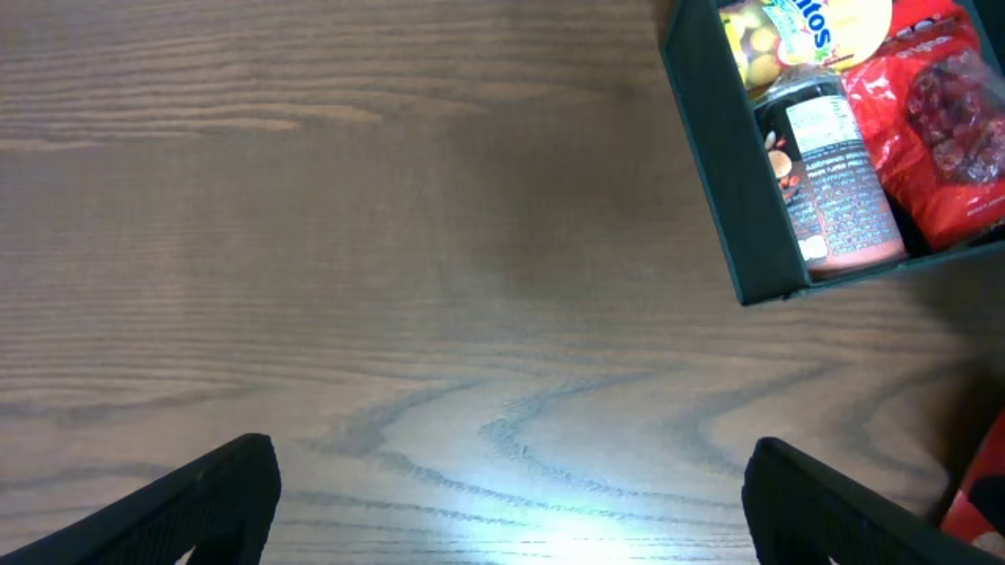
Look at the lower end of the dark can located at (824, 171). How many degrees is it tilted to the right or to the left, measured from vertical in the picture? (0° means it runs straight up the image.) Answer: Right by 17 deg
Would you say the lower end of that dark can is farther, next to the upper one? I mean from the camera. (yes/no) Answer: No
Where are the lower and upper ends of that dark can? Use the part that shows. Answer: (854, 269) and (794, 72)
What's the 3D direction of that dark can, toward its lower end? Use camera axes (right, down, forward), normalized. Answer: (0.21, 0.97, -0.12)
